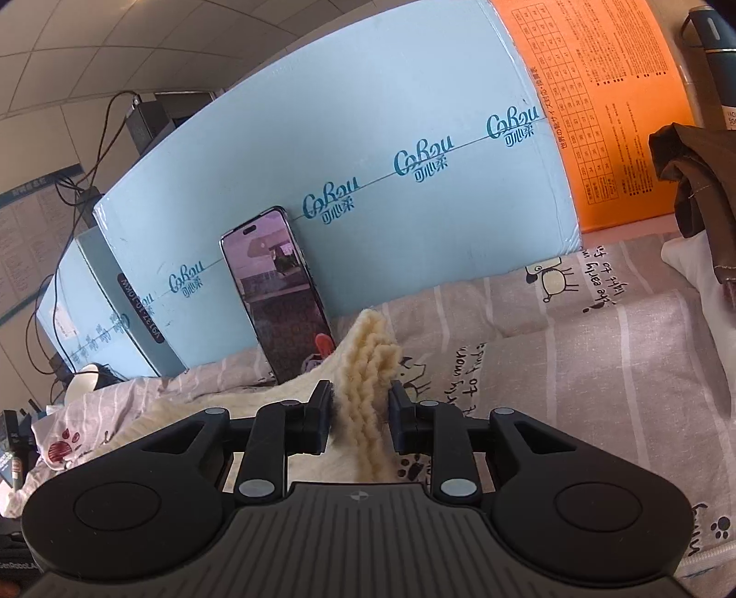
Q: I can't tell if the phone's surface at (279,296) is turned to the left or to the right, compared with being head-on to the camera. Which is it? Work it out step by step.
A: Normal (right, down, forward): x=-0.24, y=0.20, z=-0.95
Result: left
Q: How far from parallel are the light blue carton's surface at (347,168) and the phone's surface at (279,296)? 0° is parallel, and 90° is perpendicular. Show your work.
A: Normal (right, down, forward): x=-0.06, y=0.39, z=-0.92
Other normal: x=-0.24, y=0.20, z=-0.95
Result: 15 degrees
